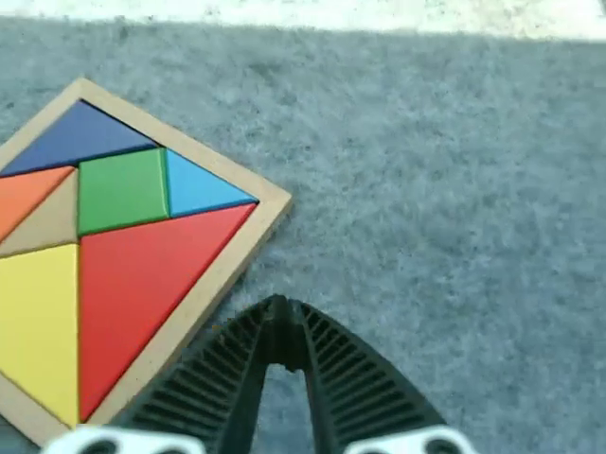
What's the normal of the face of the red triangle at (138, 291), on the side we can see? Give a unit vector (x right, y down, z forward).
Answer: (0.02, -0.40, -0.92)
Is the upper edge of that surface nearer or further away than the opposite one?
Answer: Further away
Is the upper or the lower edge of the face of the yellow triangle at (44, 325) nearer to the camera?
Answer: Lower
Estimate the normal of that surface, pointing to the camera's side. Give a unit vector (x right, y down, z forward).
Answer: (-0.07, -0.43, -0.90)
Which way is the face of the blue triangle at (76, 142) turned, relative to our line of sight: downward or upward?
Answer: Up
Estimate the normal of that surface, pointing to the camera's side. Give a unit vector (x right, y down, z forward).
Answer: (-0.04, -0.43, -0.90)
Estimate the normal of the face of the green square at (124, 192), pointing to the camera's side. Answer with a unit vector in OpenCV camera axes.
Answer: (-0.07, -0.45, -0.89)
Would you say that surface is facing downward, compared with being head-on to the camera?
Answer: No
